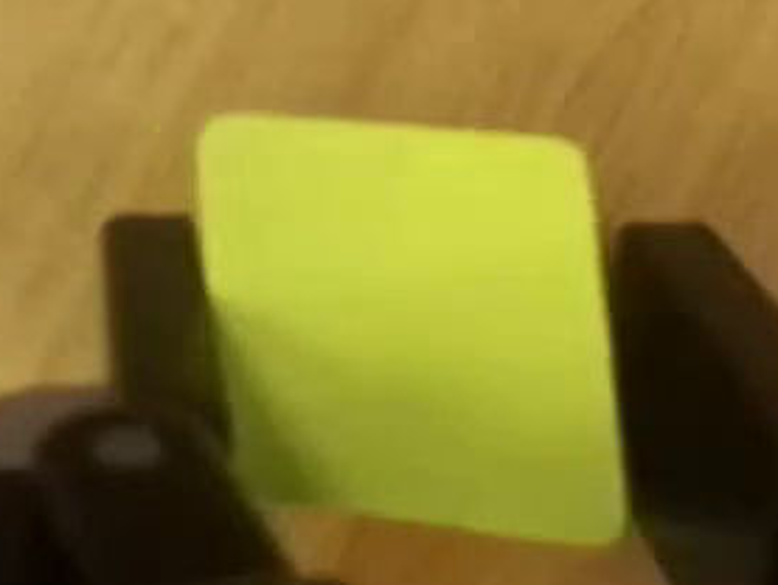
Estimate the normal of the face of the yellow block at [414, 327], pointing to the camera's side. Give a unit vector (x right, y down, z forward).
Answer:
[0.12, -0.17, -0.98]
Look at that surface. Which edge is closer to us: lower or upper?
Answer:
lower
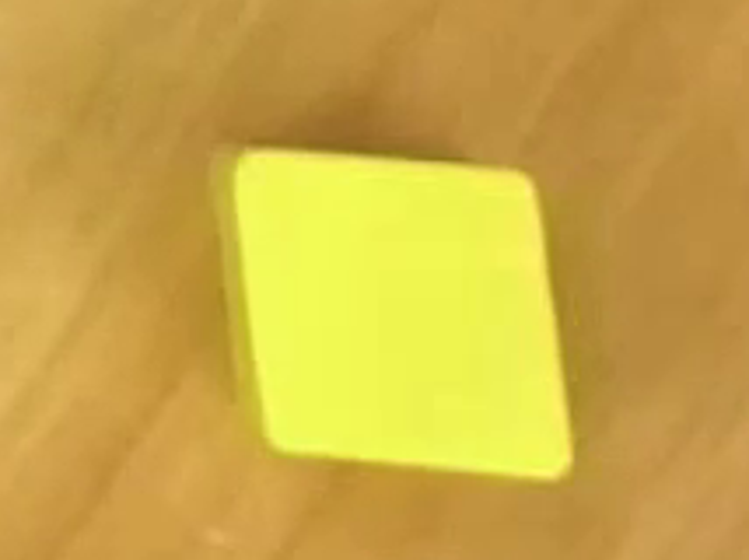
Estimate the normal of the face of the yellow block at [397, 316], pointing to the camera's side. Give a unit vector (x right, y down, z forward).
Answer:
[0.13, 0.07, -0.99]
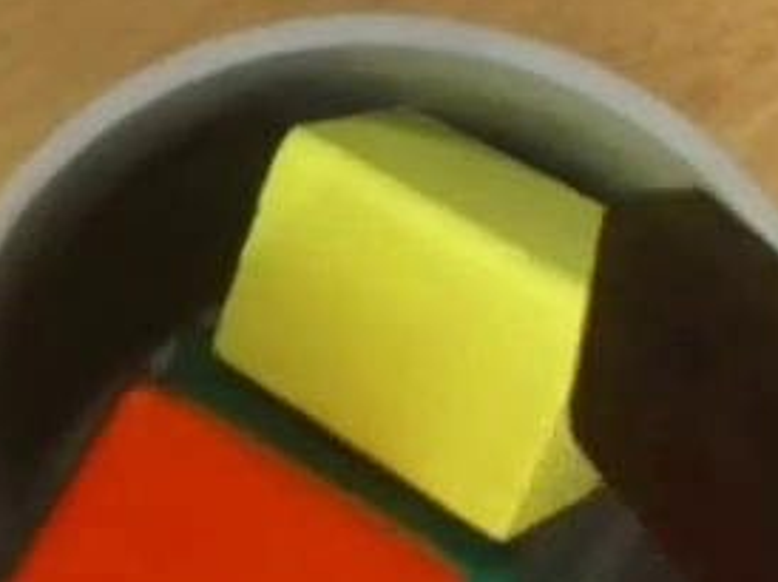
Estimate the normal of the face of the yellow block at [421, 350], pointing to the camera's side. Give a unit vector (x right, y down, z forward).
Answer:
[-0.44, 0.46, -0.77]
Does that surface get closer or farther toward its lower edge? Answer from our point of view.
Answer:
farther
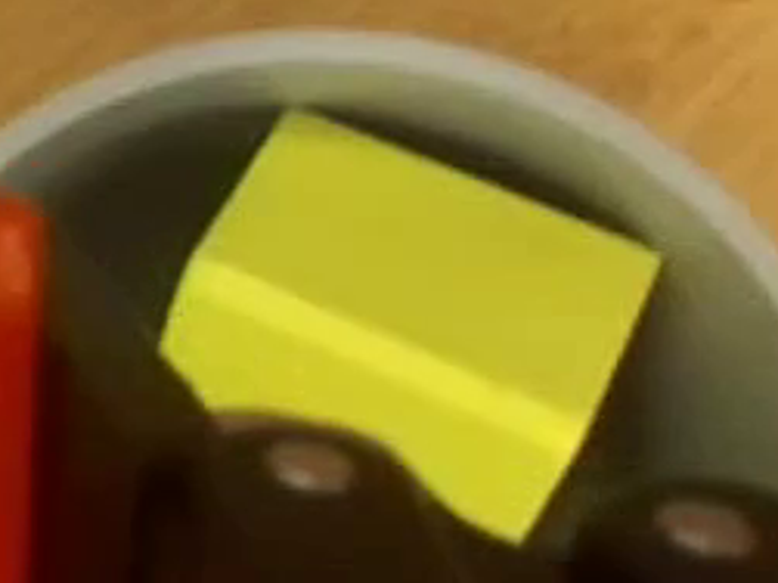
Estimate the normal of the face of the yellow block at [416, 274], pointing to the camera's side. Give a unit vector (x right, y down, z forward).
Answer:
[0.30, -0.66, -0.69]
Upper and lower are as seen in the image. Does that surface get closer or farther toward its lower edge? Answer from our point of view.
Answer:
closer
